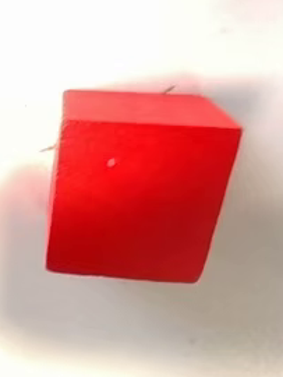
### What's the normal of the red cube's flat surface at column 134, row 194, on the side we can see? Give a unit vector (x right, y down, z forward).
x=0.13, y=0.30, z=-0.94

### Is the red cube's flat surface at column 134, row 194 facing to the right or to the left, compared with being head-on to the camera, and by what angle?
to the right by 7 deg

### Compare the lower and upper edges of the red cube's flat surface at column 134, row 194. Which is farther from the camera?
the lower edge

